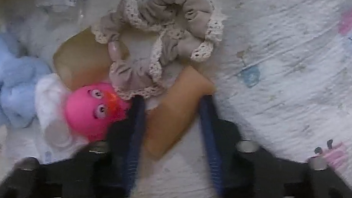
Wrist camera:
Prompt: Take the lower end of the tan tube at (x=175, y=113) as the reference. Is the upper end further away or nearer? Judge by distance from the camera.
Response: nearer

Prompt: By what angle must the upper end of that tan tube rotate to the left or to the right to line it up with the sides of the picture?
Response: turn it 29° to the left

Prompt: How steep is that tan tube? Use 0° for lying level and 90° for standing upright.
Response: 8°

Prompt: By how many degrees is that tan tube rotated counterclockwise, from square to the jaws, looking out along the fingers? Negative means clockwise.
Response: -28

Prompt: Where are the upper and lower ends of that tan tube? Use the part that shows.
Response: (x=198, y=70) and (x=150, y=156)

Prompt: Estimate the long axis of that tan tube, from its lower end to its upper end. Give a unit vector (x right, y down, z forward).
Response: (0.46, -0.86, -0.21)

